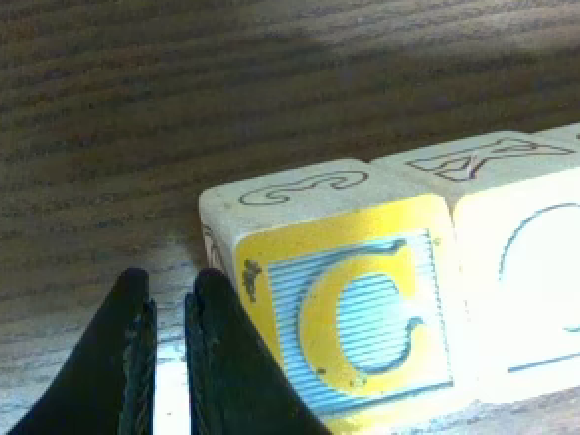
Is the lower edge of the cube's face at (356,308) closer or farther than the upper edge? Farther.
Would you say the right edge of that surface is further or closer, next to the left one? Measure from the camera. Further.
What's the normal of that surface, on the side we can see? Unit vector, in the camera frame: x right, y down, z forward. (0.28, 0.25, -0.93)
